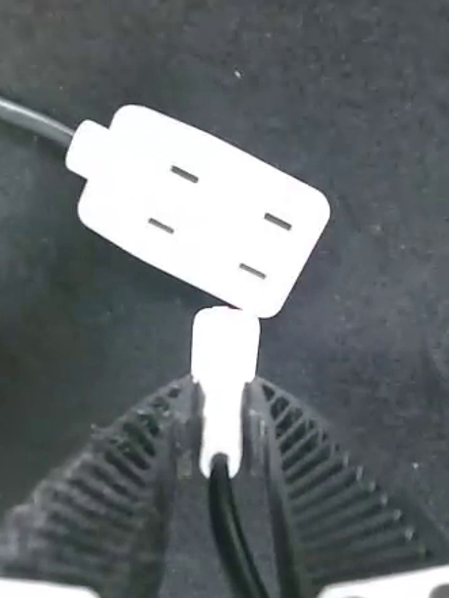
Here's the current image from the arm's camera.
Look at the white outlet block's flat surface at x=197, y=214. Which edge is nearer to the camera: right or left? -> the right edge
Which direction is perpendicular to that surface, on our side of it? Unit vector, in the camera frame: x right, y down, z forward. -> (-0.12, 0.24, -0.96)
